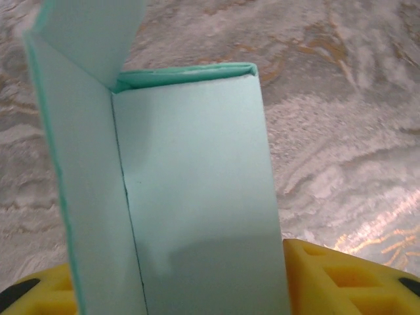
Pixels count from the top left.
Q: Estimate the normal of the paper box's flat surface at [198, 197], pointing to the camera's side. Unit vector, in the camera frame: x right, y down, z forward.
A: x=0.02, y=0.08, z=-1.00
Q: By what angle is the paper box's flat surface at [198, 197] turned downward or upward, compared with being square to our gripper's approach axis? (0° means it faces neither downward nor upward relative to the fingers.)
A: 21° up
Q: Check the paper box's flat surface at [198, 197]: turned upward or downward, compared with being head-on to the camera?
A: down
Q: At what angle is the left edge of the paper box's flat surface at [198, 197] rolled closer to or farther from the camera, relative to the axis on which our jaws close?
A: 3° closer
